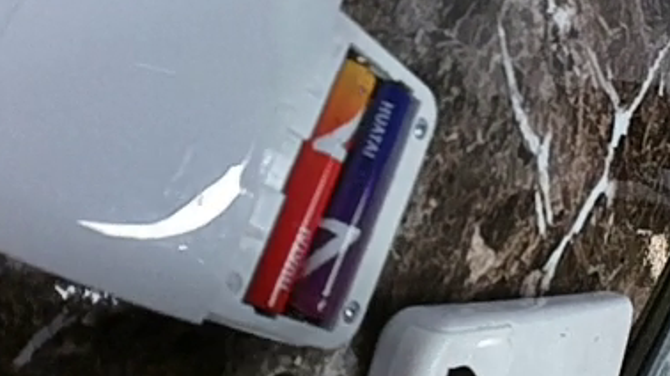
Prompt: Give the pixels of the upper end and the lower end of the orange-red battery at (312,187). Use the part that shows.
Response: (363,64) and (261,310)

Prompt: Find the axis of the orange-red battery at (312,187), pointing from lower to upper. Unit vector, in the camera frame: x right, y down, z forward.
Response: [0.37, -0.92, 0.13]

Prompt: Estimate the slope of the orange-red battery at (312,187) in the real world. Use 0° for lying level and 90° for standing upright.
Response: 1 deg

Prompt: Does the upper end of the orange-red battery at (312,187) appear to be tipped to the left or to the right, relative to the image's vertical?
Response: To the right

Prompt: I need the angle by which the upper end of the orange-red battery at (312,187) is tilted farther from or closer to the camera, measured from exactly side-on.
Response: Farther from the camera by 7 deg

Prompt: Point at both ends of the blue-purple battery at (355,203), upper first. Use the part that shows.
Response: (399,84) and (310,321)

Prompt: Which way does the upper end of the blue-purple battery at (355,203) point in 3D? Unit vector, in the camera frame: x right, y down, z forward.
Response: [0.35, -0.93, 0.13]

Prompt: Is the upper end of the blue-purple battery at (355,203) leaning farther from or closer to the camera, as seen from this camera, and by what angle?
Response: Farther from the camera by 7 deg

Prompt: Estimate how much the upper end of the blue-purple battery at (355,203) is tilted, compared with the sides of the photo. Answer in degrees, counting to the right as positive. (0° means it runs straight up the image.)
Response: 20

